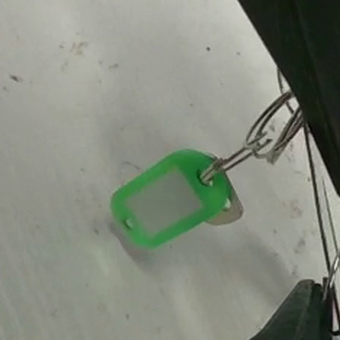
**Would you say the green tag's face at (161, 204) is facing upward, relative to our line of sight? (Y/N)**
N

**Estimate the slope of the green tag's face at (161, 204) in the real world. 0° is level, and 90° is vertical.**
82 degrees.

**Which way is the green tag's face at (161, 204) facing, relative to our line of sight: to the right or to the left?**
Left.

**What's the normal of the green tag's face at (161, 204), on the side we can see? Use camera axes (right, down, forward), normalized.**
[-0.53, 0.43, -0.73]

